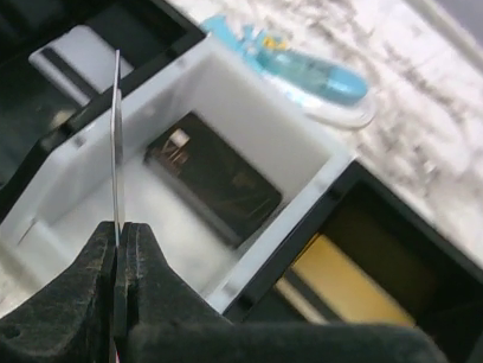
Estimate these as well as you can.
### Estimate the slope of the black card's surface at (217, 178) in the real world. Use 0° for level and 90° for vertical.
2 degrees

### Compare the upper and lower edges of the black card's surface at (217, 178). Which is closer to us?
lower

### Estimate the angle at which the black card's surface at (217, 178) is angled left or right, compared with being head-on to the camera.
right by 20 degrees

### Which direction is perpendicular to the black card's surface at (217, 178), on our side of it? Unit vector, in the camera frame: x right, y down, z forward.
(0.35, -0.41, -0.84)

